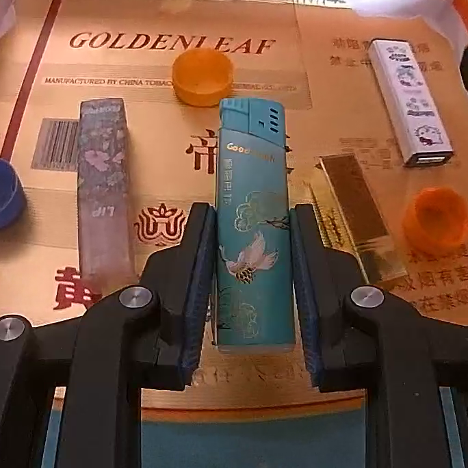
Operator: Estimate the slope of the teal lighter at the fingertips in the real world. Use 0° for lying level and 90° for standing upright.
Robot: 3°.
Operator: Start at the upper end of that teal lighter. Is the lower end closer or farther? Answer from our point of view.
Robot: Closer.
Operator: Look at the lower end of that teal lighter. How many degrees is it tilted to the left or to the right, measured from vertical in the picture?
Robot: 1° to the right.
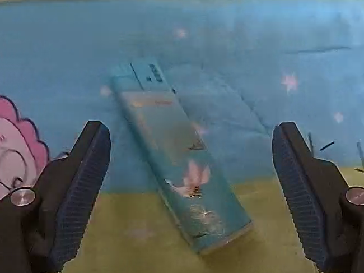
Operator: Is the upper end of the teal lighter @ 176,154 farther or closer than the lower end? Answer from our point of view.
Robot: Farther.
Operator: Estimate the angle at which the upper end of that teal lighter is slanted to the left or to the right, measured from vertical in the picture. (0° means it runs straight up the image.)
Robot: 29° to the left.
